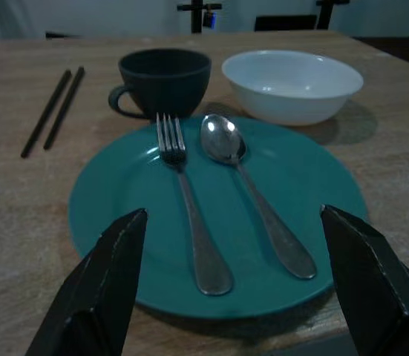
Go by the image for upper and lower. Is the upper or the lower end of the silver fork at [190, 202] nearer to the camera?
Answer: Lower.
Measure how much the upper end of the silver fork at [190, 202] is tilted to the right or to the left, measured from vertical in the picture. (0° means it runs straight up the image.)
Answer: 17° left.
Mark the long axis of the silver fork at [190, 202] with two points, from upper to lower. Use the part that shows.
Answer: [162, 112] and [218, 295]
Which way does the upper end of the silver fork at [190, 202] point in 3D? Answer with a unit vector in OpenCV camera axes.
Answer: x=-0.24, y=-0.63, z=0.74
